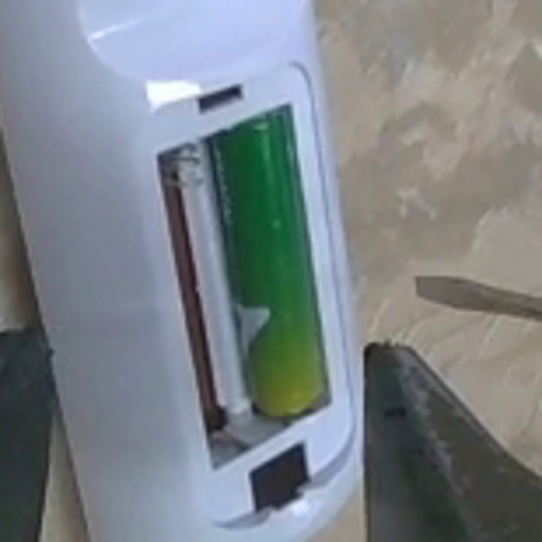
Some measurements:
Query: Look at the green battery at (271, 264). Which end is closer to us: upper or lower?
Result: Upper.
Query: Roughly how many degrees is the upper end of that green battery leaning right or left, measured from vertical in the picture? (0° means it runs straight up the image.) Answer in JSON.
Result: {"direction": "left", "degrees": 8}
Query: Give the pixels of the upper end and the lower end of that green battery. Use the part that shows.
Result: (248, 113) and (293, 418)
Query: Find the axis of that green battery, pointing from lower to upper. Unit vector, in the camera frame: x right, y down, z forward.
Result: x=-0.13, y=-0.88, z=-0.45
